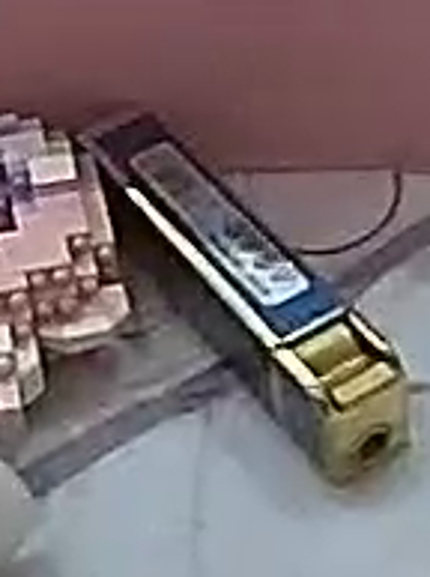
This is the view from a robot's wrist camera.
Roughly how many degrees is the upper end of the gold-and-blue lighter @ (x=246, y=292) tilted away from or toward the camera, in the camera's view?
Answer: away from the camera by 35°
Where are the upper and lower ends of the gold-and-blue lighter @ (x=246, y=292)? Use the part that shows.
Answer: (x=98, y=127) and (x=395, y=455)
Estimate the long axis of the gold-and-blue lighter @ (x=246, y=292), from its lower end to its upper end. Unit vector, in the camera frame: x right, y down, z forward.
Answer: (-0.54, -0.61, 0.57)
